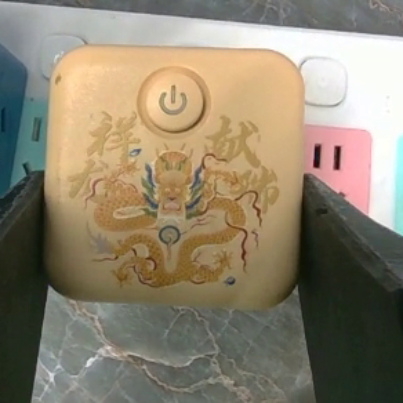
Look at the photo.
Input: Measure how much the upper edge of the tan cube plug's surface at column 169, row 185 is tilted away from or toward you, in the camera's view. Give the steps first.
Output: Normal (right, down, forward): (0.01, 0.05, -1.00)
Result: Toward by 2°.
